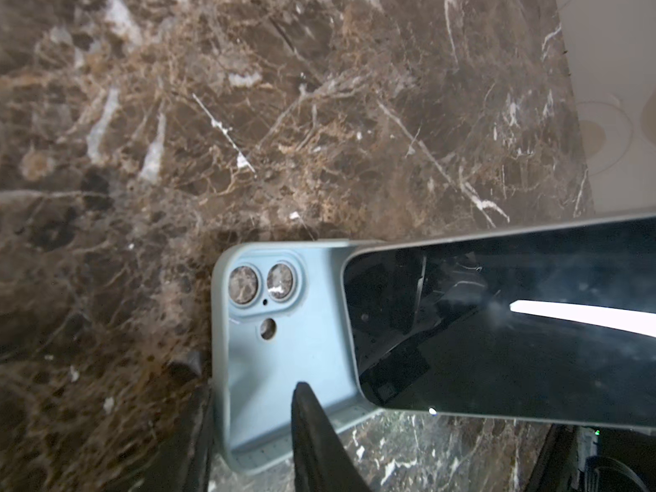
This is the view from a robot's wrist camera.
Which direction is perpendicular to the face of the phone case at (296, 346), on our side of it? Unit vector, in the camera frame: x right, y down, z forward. (0.67, -0.05, -0.74)
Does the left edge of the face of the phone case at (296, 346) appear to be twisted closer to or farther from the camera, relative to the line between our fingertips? closer to the camera
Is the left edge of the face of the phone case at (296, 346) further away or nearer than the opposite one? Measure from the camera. nearer
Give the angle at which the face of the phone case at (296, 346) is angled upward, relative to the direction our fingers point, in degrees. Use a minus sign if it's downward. 31
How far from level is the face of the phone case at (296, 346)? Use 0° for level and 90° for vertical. 2°
